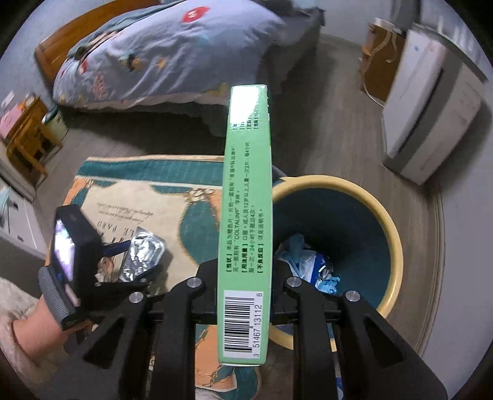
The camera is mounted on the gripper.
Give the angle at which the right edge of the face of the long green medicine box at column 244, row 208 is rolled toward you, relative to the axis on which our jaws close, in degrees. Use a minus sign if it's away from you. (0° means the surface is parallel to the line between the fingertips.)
6
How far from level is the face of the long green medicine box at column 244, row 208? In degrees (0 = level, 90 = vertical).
12°
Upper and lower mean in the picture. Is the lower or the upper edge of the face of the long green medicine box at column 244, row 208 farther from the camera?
the upper edge
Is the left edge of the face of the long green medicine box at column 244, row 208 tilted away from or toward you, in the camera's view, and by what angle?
away from me by 5°
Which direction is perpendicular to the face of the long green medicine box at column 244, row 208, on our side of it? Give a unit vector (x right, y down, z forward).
[-0.08, -0.28, -0.96]
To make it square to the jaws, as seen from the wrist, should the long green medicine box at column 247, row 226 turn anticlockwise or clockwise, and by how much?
turn it anticlockwise by 1°
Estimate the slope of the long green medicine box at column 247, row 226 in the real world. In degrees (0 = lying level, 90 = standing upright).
12°
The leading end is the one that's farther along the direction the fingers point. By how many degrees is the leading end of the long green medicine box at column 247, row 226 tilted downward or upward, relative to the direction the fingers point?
upward by 59°
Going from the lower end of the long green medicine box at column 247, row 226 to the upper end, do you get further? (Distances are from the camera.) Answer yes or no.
yes
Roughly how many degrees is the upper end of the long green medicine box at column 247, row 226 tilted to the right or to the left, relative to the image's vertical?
to the right by 1°
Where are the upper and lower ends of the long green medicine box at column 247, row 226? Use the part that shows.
column 248, row 84 and column 244, row 366
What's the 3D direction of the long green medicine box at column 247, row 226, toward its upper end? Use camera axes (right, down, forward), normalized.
[0.02, -0.96, 0.29]
